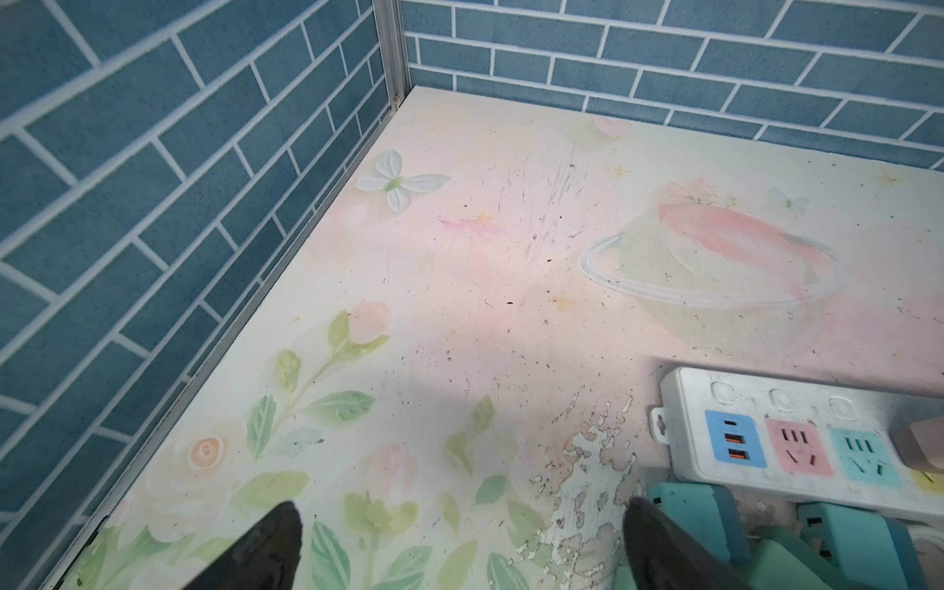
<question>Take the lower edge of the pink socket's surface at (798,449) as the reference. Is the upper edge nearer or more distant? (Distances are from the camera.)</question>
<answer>More distant</answer>
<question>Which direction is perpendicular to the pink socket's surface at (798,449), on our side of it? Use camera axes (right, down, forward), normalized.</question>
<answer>x=0.02, y=-0.59, z=-0.81</answer>
